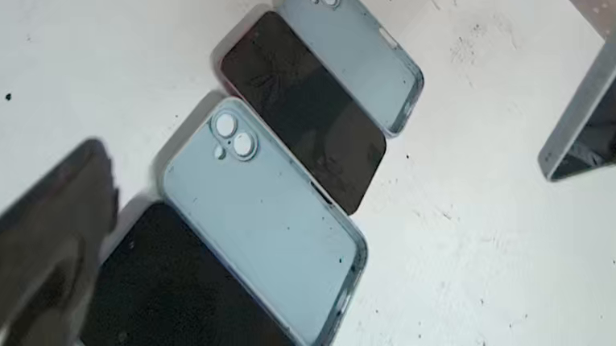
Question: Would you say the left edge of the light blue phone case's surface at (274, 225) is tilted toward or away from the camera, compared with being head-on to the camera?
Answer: toward

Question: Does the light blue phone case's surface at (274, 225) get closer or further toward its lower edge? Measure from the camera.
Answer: closer

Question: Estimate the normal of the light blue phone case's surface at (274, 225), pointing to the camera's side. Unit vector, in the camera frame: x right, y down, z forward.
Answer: [0.49, -0.25, -0.84]

